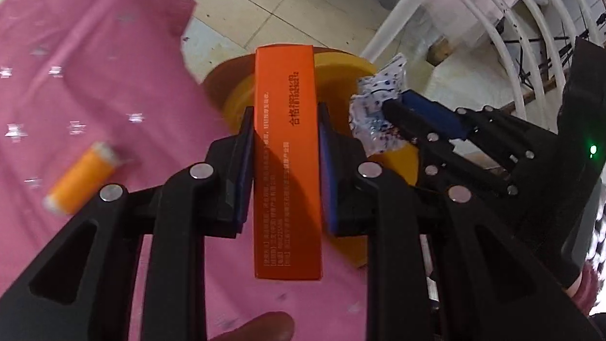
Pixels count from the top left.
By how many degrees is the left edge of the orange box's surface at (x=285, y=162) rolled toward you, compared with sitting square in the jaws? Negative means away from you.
-2
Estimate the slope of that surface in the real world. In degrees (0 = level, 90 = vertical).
12 degrees.
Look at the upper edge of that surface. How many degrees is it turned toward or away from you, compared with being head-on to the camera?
Away by 7 degrees.
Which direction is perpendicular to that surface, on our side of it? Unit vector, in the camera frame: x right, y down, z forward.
[0.03, -0.10, -0.99]
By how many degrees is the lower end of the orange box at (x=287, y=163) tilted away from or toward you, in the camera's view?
Toward by 8 degrees.
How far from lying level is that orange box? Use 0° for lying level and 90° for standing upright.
0 degrees.
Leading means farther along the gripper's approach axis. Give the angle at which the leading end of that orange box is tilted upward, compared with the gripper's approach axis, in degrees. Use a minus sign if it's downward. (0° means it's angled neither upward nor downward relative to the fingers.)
44
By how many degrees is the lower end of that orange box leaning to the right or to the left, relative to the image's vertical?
Right by 1 degree.
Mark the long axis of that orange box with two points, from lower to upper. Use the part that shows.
(x=288, y=280) and (x=285, y=44)
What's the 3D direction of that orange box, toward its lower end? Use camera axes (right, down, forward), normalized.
[0.03, 0.99, -0.10]
